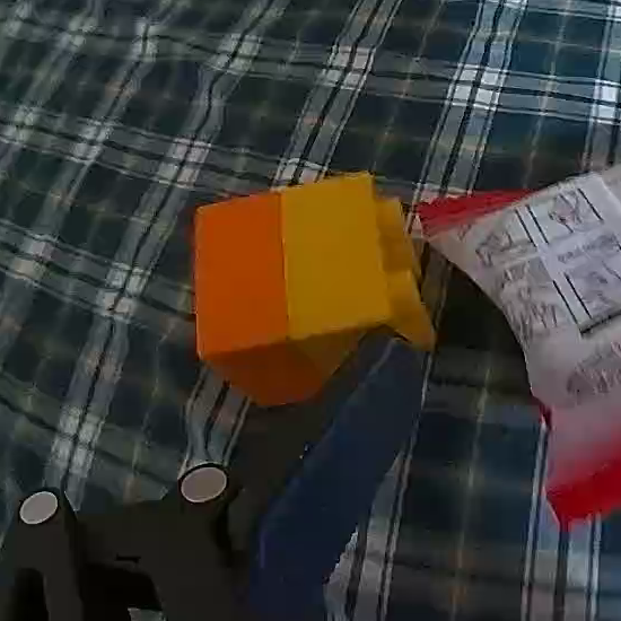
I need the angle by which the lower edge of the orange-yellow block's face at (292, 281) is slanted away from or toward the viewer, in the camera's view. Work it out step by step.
Normal (right, down, forward): (-0.31, -0.37, -0.87)
Result: 26° toward
